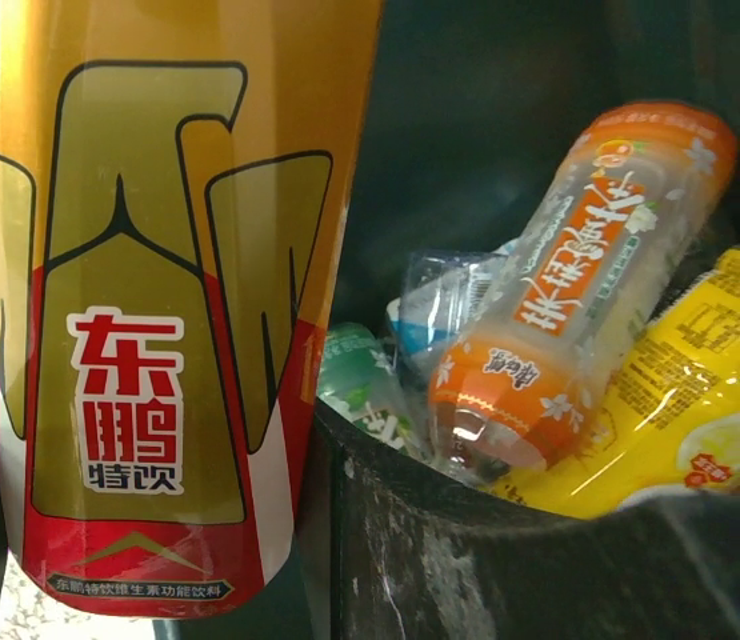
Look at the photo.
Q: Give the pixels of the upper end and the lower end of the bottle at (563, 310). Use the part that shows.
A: (678, 104) and (467, 484)
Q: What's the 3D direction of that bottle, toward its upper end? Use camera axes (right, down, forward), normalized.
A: (0.48, -0.80, 0.35)
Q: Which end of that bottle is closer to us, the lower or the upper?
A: The lower end.
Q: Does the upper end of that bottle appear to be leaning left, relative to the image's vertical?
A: No.
